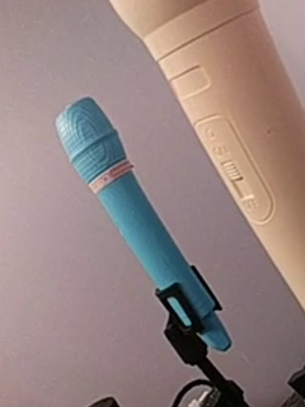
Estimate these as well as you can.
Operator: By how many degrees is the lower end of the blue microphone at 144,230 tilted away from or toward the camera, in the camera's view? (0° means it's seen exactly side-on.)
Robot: 5° away from the camera
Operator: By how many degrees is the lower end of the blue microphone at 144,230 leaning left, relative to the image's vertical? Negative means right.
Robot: -34
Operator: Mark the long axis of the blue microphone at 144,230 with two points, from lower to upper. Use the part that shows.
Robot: 230,346 and 68,107
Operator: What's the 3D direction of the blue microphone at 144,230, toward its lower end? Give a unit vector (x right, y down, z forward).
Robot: (0.57, 0.82, 0.05)
